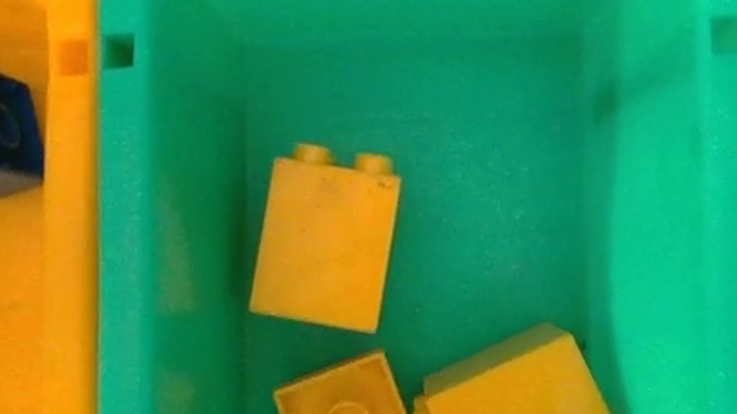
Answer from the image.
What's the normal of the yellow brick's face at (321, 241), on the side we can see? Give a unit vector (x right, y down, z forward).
x=0.01, y=-0.07, z=-1.00

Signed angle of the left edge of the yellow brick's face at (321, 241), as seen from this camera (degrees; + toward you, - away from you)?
-3

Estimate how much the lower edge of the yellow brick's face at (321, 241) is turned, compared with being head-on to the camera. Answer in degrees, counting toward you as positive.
1

